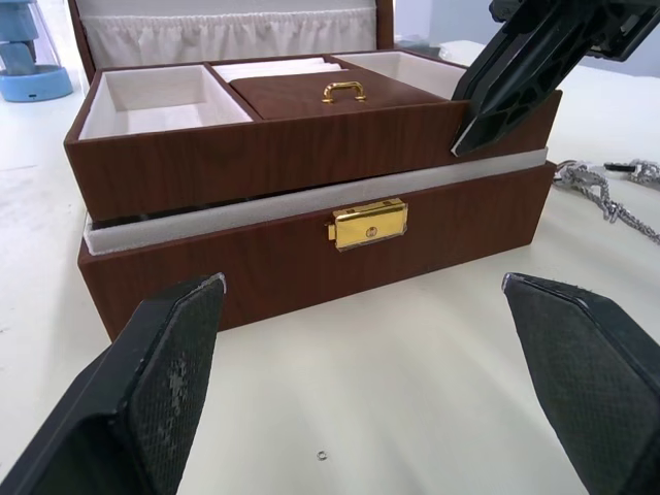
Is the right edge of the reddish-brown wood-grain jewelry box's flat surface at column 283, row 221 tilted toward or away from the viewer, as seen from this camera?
away
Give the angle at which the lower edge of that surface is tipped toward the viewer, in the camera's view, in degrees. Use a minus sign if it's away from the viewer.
-22
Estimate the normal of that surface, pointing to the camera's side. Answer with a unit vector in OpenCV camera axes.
(0.36, 0.41, -0.84)
